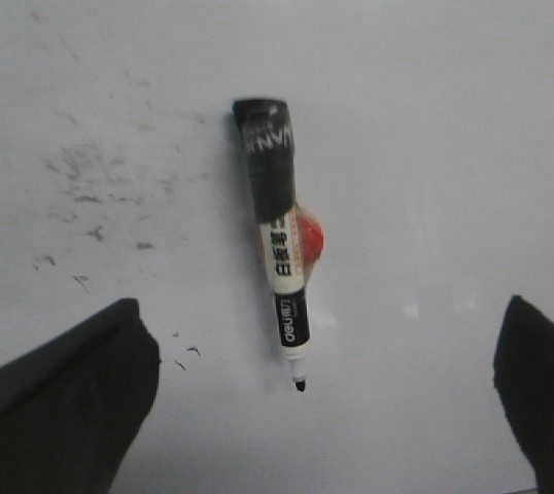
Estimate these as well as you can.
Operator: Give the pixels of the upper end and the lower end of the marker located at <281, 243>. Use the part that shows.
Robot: <257, 97> and <304, 390>
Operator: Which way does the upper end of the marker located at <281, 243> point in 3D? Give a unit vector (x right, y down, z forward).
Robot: (-0.15, -0.89, -0.43)
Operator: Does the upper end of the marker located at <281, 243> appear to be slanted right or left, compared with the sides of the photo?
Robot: left
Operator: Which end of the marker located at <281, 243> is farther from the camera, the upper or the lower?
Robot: lower
